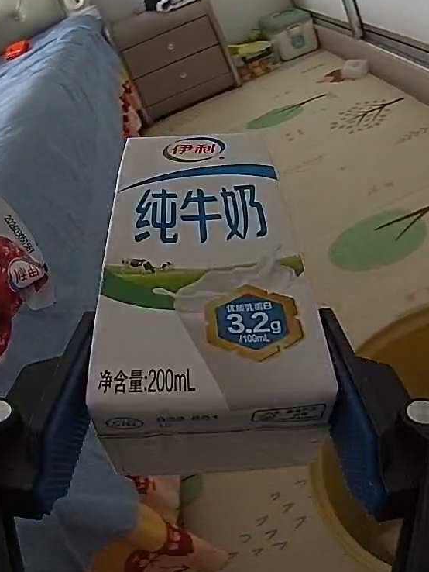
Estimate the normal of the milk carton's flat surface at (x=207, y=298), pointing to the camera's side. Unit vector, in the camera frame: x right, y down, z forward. x=-0.01, y=-0.68, z=-0.73
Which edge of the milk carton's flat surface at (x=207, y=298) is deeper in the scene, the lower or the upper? Upper
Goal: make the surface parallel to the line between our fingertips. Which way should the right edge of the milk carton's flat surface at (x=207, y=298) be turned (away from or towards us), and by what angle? Turn it 2° away from us
